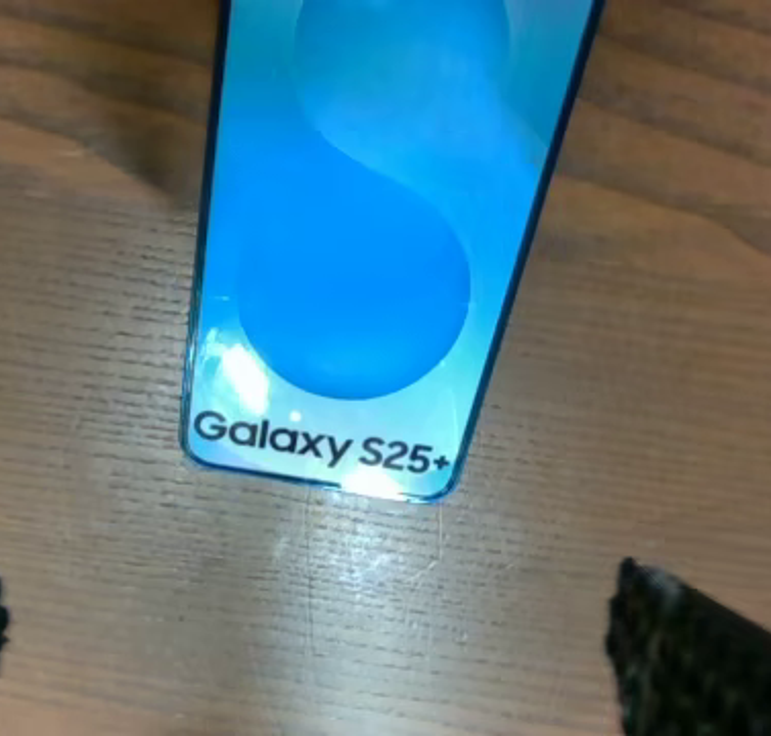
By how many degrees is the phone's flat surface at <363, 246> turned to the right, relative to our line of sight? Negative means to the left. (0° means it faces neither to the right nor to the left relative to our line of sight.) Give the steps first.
Normal (right, down, forward): [0.07, 0.43, -0.90]
Result: 3
